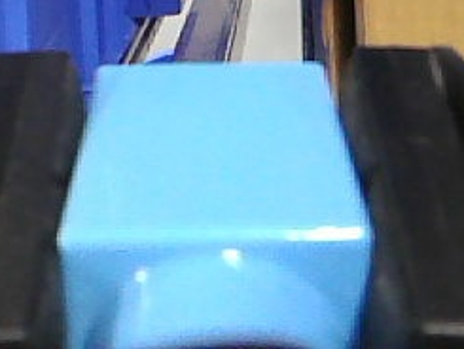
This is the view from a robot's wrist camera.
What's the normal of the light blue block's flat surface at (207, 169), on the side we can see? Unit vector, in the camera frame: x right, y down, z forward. (0.04, -0.81, -0.59)
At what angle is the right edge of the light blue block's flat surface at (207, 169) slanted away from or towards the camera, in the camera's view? 2° away from the camera
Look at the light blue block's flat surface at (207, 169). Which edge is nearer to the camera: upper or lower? The lower edge
